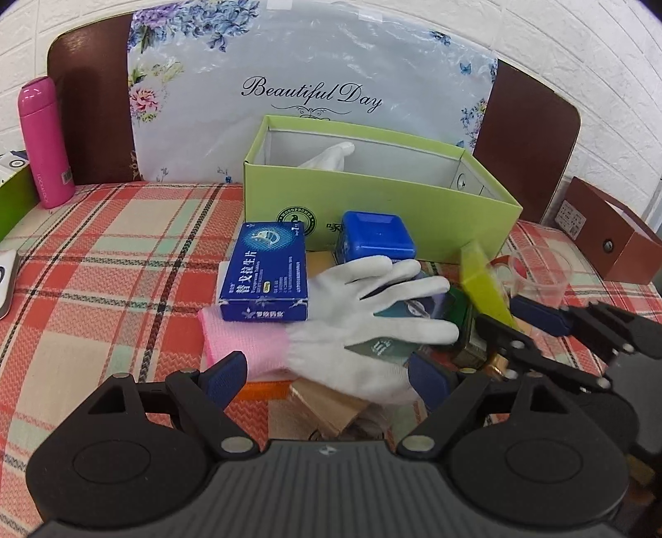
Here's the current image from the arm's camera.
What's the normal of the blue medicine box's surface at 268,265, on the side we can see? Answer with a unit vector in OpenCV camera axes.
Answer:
x=0.07, y=-0.83, z=-0.56
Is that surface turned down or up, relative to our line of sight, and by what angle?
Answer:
56° up
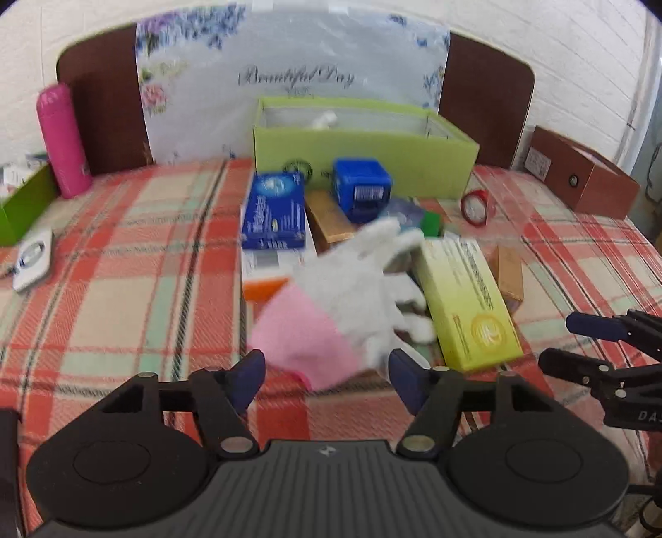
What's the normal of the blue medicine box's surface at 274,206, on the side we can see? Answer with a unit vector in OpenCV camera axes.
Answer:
x=0.07, y=-0.70, z=-0.71
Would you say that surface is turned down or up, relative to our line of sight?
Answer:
up
